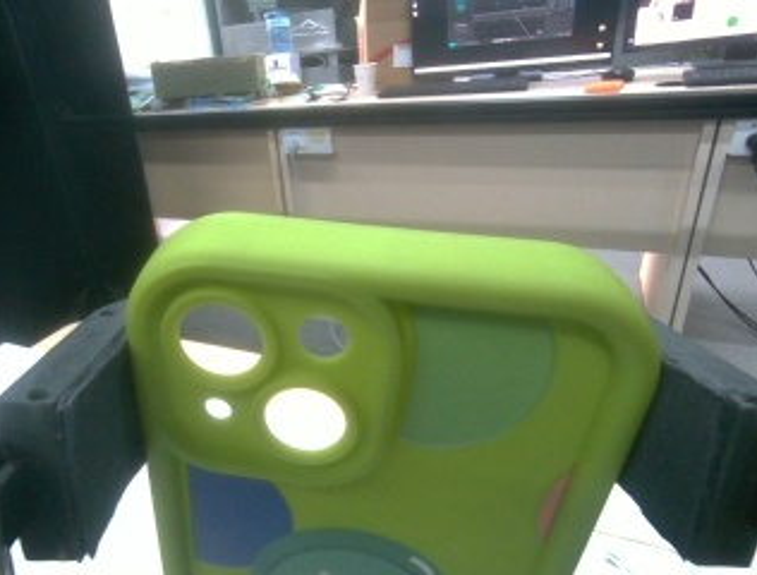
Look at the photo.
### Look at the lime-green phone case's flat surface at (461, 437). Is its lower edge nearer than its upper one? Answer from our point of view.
No

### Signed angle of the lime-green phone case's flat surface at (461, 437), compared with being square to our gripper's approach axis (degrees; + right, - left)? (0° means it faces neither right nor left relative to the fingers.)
-7

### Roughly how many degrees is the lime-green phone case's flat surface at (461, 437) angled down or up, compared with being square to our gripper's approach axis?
Down by 3 degrees

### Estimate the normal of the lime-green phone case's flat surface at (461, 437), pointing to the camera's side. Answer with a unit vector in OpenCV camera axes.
(0.01, 0.36, -0.93)

